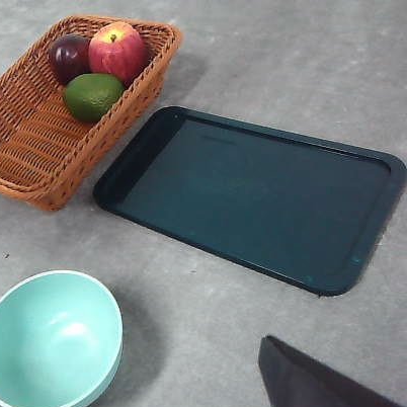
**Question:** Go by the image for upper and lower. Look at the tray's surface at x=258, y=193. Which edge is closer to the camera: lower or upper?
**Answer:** the lower edge

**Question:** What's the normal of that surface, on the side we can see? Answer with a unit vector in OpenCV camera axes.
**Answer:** (-0.08, -0.64, -0.77)

